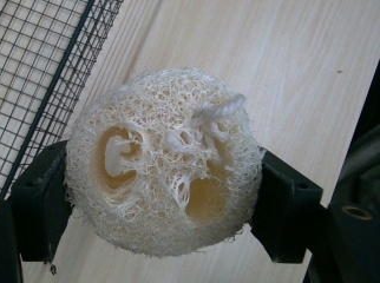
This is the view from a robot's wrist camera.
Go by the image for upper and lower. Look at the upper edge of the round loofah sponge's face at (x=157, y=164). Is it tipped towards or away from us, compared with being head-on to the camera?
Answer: towards
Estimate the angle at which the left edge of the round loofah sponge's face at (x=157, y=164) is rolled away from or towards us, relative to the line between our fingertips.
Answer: away by 4 degrees
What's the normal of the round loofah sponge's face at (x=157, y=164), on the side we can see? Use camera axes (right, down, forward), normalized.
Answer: x=0.15, y=0.16, z=-0.98
